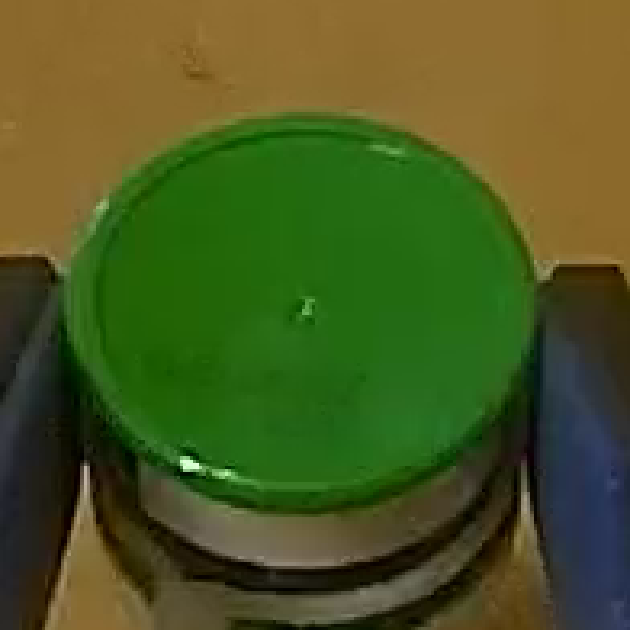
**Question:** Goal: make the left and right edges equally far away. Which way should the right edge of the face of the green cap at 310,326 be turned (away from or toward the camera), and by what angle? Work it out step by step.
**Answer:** Normal (right, down, forward): (-0.09, -0.61, -0.79)
Result: Turn it away from the camera by 6 degrees.

